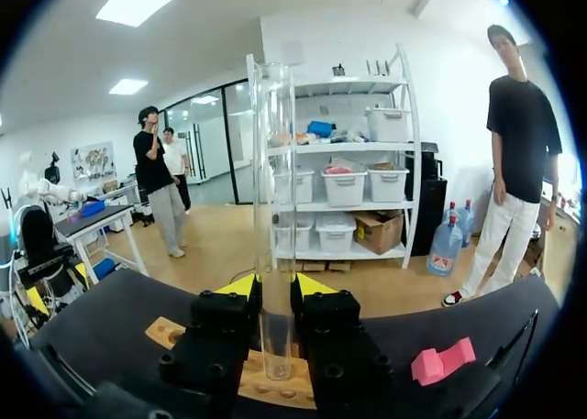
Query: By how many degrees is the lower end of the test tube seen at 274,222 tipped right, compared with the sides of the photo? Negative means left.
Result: 0
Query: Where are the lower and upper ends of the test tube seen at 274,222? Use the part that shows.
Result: 277,379 and 275,63
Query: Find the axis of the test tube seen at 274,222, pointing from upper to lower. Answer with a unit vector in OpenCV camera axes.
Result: (0.00, 1.00, 0.00)
